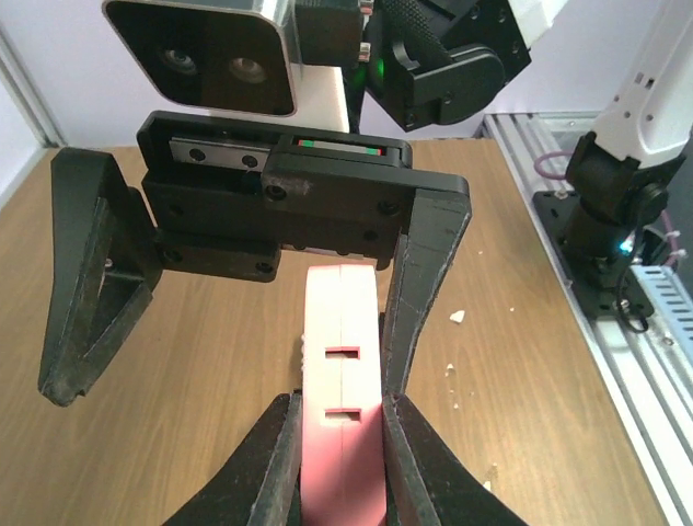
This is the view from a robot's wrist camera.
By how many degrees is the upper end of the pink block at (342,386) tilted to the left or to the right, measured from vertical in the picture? Left by 1°.
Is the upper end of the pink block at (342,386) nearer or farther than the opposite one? Farther.
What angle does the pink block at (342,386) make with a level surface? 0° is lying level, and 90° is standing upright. 16°.
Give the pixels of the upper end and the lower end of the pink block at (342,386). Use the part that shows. (340,265) and (345,525)
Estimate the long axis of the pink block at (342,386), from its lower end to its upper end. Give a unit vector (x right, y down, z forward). [-0.02, -0.90, 0.44]
